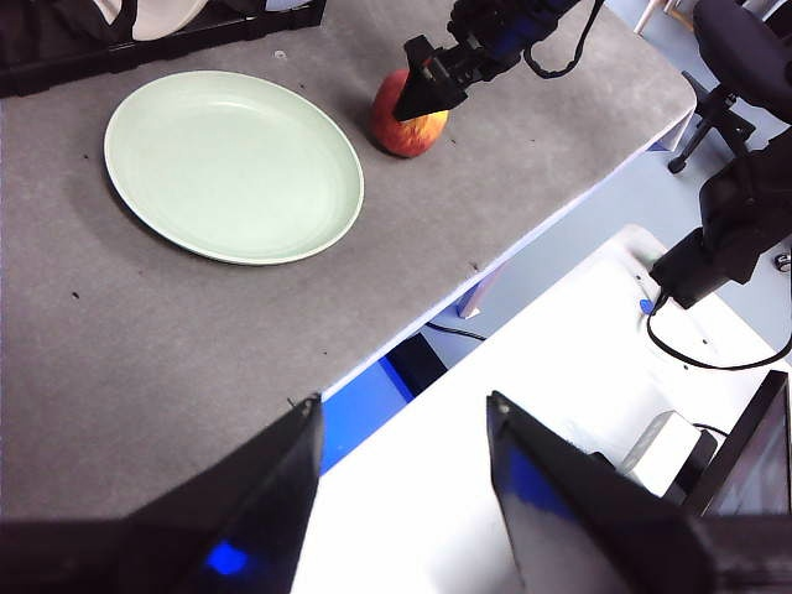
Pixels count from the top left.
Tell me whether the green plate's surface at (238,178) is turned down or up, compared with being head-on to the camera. Up.
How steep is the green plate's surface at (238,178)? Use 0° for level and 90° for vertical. 1°.
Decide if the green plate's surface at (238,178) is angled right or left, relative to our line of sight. Right.
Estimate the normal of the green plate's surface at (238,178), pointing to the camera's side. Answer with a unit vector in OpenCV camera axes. x=0.34, y=-0.48, z=-0.81
